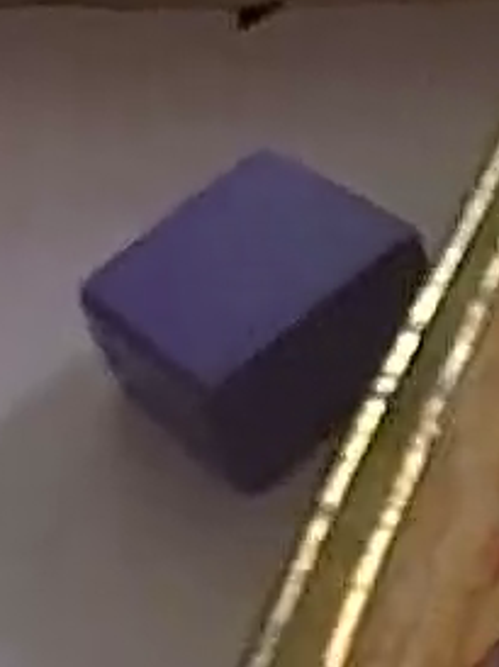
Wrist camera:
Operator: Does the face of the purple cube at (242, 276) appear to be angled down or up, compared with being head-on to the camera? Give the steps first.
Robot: Normal (right, down, forward): x=-0.30, y=-0.71, z=-0.64
Result: Up.
